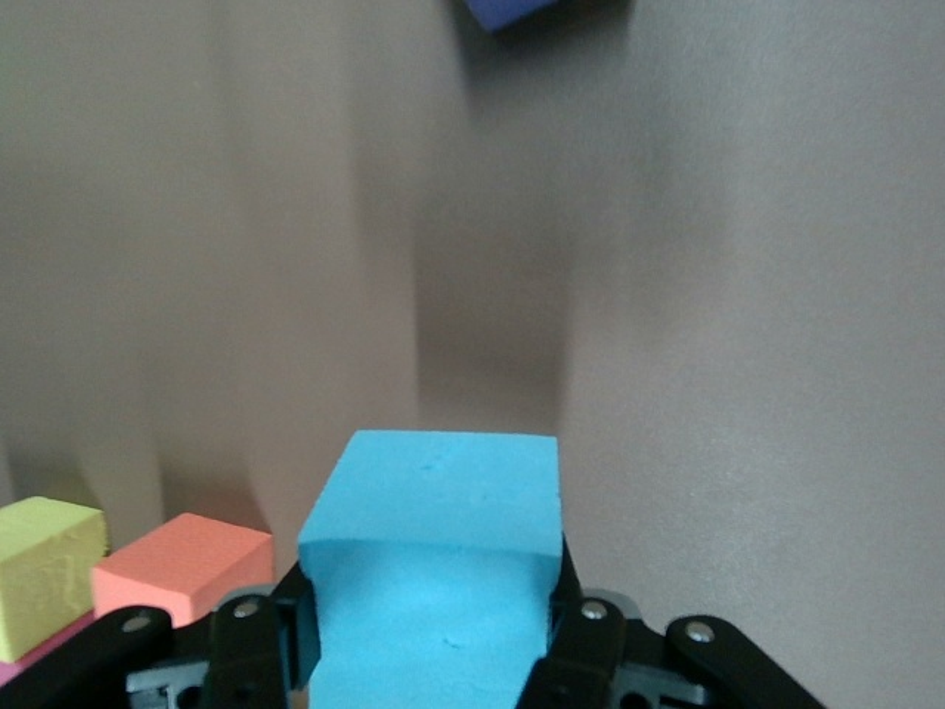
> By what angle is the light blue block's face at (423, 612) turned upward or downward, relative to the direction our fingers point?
down by 9°
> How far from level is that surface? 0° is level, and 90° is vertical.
12°
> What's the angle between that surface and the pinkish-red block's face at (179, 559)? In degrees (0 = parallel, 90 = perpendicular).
89°
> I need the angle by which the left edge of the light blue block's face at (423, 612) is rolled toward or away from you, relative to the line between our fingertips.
away by 6°
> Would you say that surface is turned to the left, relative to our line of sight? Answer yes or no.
yes
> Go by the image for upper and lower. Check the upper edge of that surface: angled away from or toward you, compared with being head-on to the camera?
toward
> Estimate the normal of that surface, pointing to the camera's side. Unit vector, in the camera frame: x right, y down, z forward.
(-0.12, 0.23, -0.97)
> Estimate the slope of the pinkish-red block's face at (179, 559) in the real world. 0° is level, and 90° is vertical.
90°
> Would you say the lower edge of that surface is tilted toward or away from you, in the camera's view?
toward
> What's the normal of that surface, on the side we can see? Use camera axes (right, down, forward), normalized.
(0.05, -0.97, -0.23)
